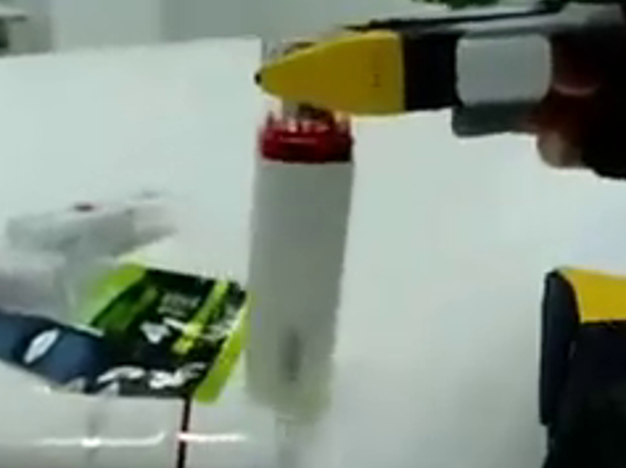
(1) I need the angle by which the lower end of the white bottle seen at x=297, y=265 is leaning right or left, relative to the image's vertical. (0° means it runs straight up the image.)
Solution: 6° left.
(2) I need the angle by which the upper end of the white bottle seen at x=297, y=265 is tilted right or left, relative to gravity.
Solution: 2° right.
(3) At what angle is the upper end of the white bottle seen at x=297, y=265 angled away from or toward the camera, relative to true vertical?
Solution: 6° away from the camera.
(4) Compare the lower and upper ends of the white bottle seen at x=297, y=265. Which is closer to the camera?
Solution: The upper end.
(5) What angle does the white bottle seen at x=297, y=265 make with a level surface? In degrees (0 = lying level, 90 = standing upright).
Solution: 84°.
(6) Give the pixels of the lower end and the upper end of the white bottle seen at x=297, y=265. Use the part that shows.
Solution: x=277, y=417 and x=312, y=110
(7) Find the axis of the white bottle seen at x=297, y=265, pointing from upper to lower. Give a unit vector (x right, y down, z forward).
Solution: [-0.09, 0.93, 0.36]
